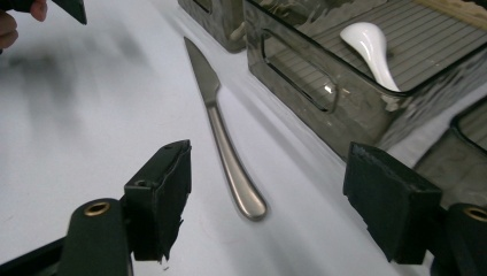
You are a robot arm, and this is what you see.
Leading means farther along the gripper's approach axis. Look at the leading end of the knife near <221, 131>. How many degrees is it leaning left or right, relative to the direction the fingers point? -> 21° left
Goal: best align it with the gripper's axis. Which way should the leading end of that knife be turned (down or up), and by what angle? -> Turn it 35° down
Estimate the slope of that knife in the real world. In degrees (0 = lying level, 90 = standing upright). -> 1°
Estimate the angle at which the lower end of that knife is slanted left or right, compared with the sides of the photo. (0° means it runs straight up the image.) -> 18° right
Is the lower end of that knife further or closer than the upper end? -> Closer
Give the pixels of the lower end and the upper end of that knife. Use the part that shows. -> <252, 222> and <190, 35>
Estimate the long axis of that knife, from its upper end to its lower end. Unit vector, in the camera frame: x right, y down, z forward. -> (0.30, 0.76, -0.58)
